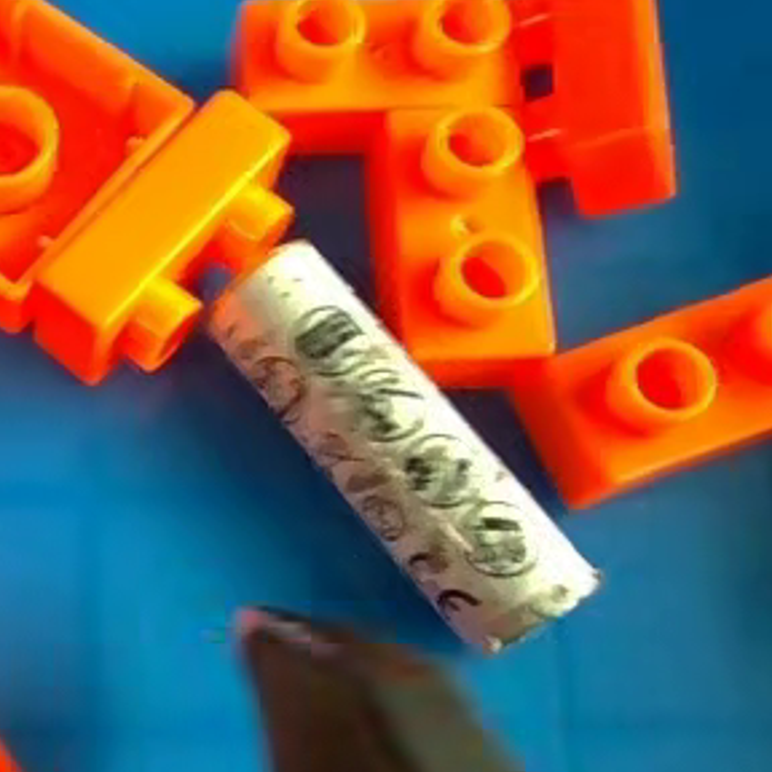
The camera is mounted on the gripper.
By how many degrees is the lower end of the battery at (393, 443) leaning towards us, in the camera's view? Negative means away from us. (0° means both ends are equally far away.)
8
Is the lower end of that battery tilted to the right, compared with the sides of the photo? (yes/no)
Yes.
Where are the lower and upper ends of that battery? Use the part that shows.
(539, 630) and (252, 266)
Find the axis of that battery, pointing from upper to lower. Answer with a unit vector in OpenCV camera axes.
(0.60, 0.78, -0.17)
